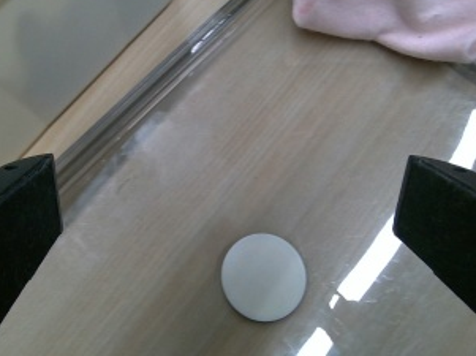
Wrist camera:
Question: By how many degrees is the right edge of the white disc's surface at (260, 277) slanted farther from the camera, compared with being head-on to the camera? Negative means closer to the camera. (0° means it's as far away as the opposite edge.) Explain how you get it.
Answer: Normal (right, down, forward): (0.04, -0.24, -0.97)
Result: 6

